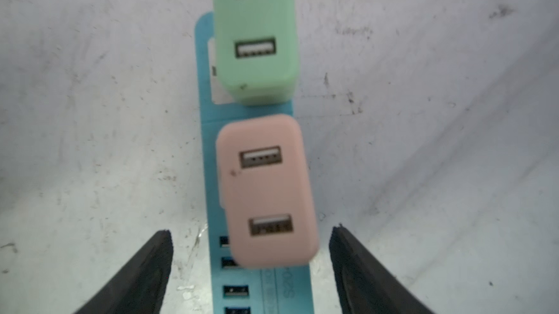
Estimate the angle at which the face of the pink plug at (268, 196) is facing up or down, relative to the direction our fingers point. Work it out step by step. Normal (right, down, forward): x=0.00, y=0.09, z=-1.00
Fingers: x=-0.13, y=-0.60, z=0.79
Result: Up by 32 degrees
